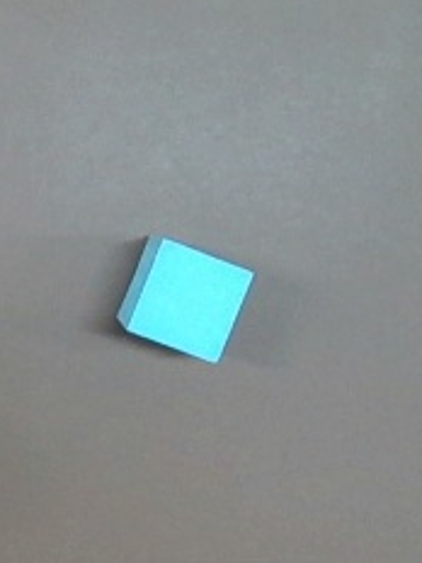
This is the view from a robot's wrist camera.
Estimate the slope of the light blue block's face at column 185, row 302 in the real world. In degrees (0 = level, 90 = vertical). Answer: 2°
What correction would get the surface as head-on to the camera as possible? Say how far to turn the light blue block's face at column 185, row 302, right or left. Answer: Turn it left by 8°
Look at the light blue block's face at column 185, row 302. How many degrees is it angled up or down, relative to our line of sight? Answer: Down by 6°
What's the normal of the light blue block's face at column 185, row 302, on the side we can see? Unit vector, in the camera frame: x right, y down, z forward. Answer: [0.16, 0.08, -0.98]
